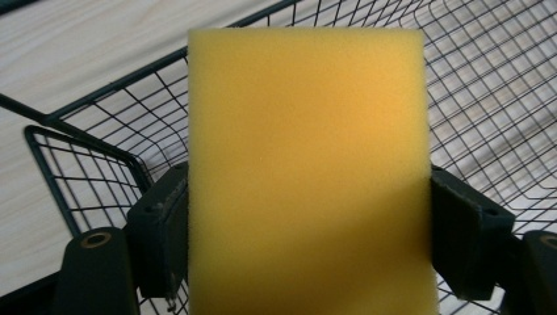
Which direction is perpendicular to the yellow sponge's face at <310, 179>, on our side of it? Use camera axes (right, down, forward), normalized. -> (0.05, -0.01, -1.00)
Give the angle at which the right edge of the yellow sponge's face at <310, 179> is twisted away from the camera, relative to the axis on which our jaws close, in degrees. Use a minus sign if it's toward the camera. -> 3
